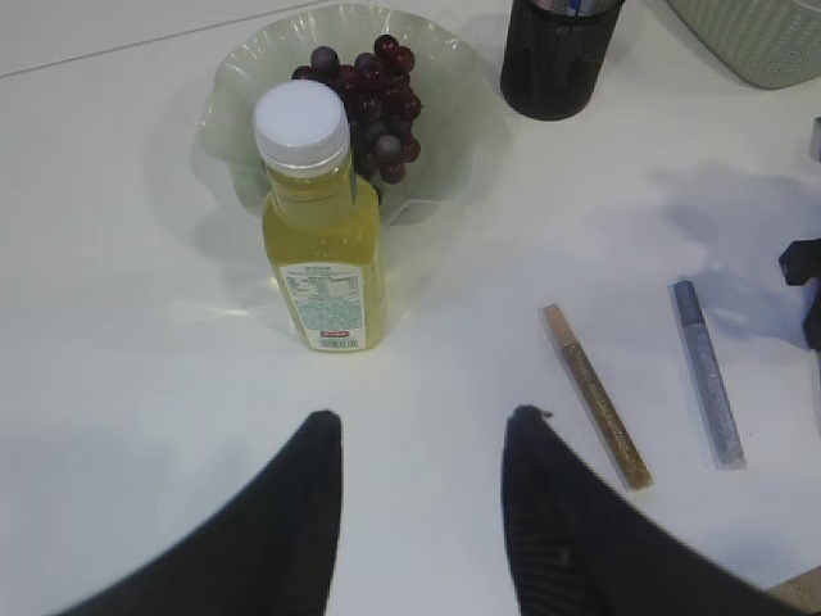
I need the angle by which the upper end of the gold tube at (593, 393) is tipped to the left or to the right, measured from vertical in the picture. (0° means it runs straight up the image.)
left by 28°
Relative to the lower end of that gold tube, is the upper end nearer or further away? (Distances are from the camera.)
further away
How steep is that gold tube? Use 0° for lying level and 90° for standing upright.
1°
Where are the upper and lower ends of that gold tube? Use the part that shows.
(548, 306) and (643, 487)
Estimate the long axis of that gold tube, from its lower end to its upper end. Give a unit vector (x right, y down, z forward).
[-0.33, -0.84, 0.43]
